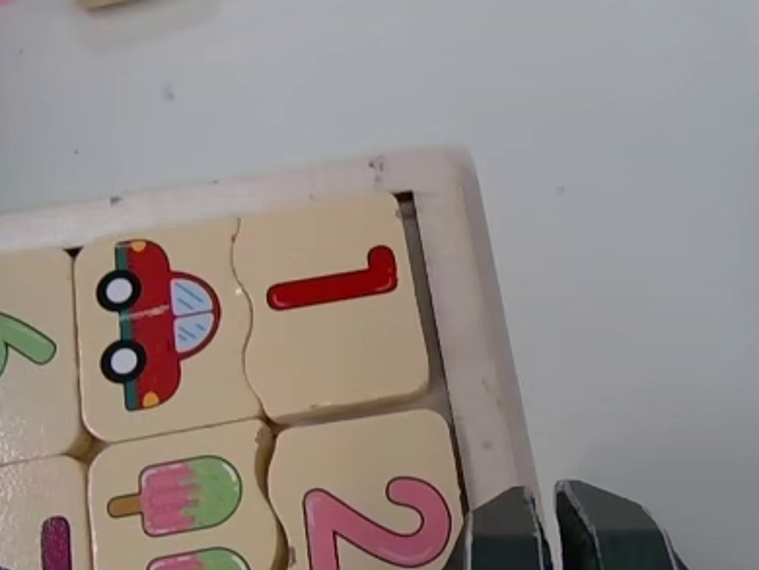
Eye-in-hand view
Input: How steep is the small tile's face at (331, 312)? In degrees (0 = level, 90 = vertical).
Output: 0 degrees
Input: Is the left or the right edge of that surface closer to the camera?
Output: right
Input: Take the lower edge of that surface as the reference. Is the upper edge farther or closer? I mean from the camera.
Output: farther
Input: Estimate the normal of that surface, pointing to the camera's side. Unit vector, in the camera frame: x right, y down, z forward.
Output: (-0.13, -0.45, -0.89)
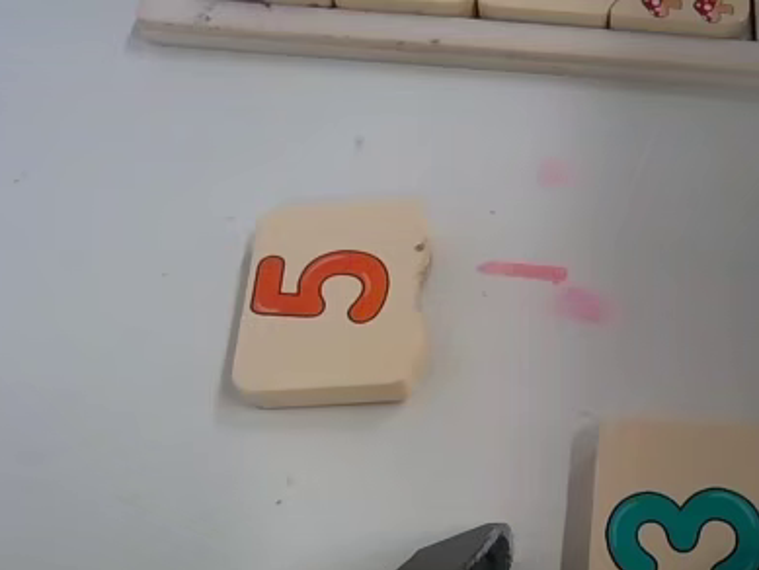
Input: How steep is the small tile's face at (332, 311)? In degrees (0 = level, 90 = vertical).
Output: 2 degrees
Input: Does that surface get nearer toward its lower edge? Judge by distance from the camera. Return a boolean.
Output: true
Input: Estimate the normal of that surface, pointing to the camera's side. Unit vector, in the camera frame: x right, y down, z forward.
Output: (-0.20, -0.64, -0.74)
